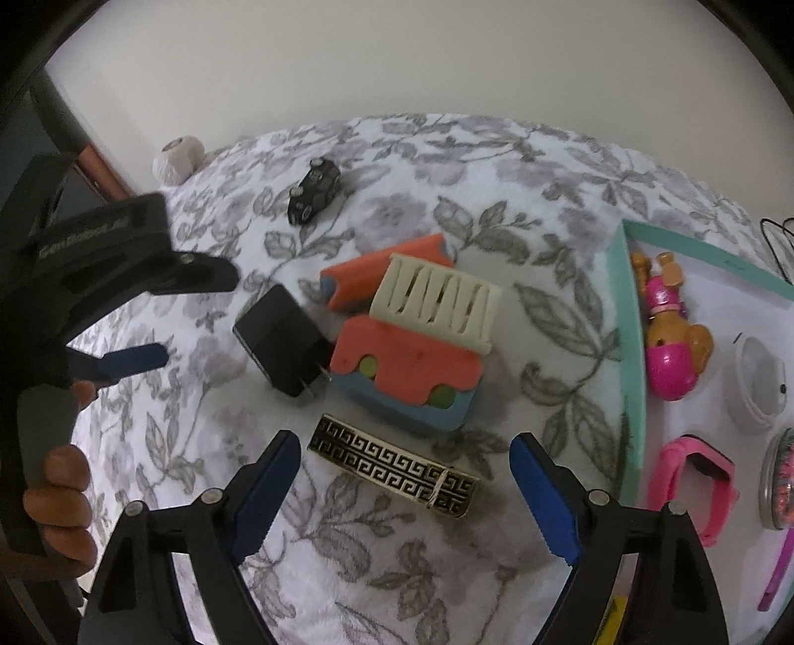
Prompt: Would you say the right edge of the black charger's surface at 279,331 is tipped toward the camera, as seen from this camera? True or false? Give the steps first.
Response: Normal (right, down, forward): x=-0.15, y=-0.43, z=-0.89
Result: True

